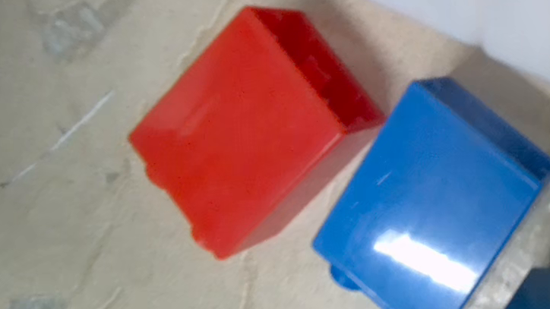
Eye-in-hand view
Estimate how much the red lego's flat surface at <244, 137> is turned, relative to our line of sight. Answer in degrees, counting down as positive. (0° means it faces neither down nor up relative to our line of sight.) 11
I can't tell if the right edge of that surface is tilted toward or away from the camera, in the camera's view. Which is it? Toward the camera
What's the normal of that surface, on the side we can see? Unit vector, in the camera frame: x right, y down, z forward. (-0.64, 0.17, -0.75)
